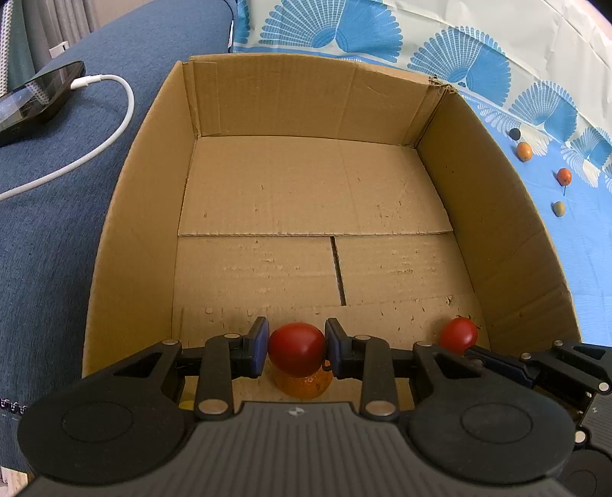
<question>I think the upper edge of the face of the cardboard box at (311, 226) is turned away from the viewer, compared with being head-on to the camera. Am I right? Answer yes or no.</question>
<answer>Yes.</answer>
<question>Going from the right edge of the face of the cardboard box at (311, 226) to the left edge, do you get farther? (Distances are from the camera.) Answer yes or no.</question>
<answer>No.</answer>
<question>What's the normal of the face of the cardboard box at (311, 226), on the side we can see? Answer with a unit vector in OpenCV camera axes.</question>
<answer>[0.14, -0.46, -0.88]</answer>
